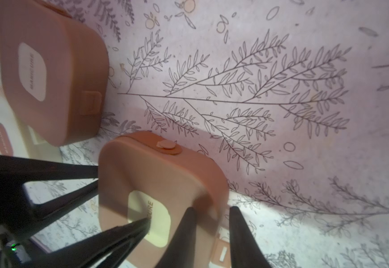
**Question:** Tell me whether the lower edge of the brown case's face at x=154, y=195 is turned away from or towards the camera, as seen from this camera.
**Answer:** Away from the camera.

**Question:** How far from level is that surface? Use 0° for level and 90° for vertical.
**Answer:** 0°.

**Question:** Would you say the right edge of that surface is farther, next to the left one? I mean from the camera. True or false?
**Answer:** False.

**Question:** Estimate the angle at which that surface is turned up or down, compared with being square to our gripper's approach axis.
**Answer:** Up by 14°.

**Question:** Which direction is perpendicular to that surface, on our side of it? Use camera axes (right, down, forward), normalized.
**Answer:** [-0.45, 0.21, -0.87]

